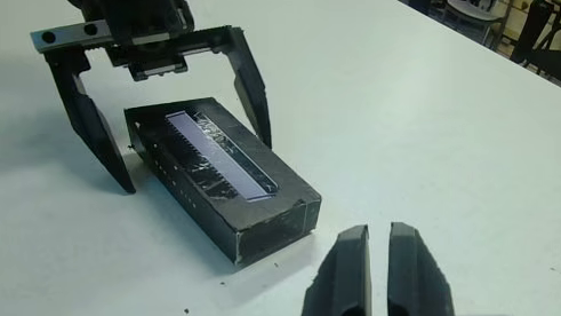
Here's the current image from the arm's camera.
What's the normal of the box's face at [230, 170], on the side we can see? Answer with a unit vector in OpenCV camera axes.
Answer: x=0.05, y=-0.80, z=-0.60
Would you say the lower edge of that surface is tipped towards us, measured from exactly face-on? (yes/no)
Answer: yes
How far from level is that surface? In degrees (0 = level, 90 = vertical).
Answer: 2 degrees
